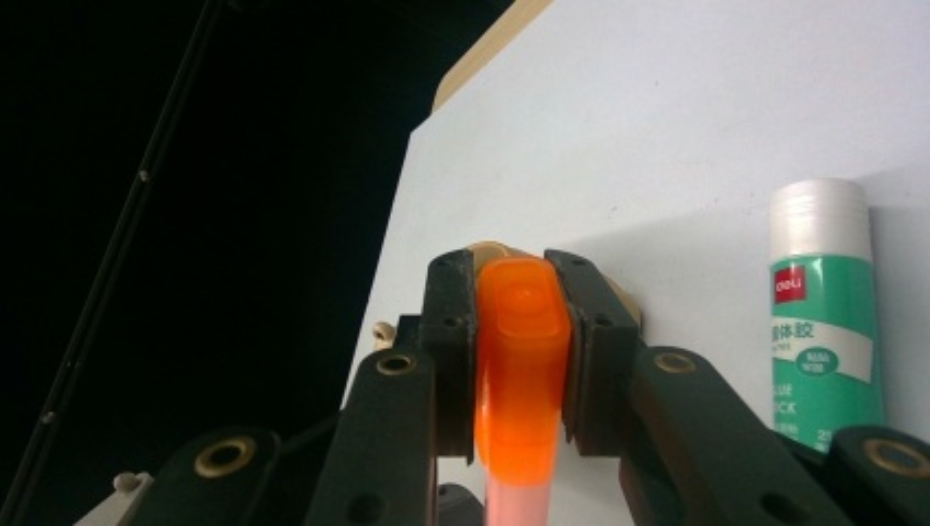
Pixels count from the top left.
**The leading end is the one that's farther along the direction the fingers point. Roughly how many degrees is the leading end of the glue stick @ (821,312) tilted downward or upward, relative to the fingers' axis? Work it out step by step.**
Ends: upper (811,179); lower (831,452)
Axis, lower to upper (right, down, forward): x=0.14, y=-0.95, z=0.28
Fingers: x=-0.01, y=-0.30, z=0.95
Result: 57 degrees upward

